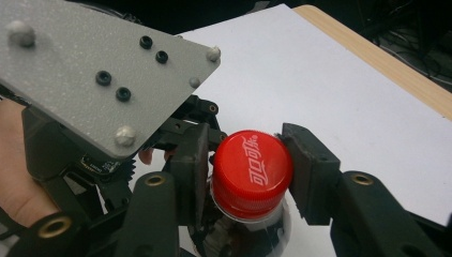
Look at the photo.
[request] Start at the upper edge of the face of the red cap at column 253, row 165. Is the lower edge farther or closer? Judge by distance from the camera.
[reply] closer
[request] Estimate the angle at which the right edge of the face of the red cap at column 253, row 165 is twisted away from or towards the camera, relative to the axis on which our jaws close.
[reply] away by 6 deg
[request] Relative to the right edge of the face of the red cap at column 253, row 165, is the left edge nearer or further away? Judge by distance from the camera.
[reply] nearer
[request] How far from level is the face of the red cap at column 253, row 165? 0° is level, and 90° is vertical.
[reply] 6 deg
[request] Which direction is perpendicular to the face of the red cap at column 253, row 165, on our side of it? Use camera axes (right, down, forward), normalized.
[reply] [0.12, -0.62, -0.78]
